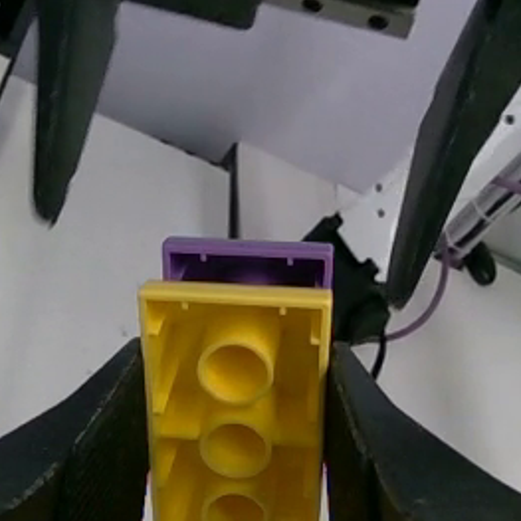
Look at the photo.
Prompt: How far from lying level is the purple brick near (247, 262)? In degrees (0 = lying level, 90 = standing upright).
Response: 32 degrees

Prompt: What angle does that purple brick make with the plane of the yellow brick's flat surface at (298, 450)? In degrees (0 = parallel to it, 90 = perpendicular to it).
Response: 1 degree

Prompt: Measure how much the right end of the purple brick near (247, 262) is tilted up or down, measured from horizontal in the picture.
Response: Down by 2 degrees

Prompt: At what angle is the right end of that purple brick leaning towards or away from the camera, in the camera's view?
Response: Towards the camera by 6 degrees

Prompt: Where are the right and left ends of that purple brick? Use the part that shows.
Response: (332, 265) and (162, 258)

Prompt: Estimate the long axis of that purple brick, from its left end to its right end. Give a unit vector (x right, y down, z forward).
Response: [1.00, 0.04, -0.09]

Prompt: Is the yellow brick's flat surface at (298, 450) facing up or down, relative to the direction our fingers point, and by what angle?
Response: Up by 32 degrees

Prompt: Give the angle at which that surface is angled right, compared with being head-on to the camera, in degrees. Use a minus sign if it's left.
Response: -2

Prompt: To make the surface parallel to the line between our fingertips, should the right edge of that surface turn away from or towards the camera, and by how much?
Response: Turn it away from the camera by 3 degrees

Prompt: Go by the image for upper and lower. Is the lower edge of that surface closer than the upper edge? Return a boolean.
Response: False

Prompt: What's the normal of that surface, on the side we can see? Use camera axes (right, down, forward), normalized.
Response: [-0.07, 0.31, -0.95]

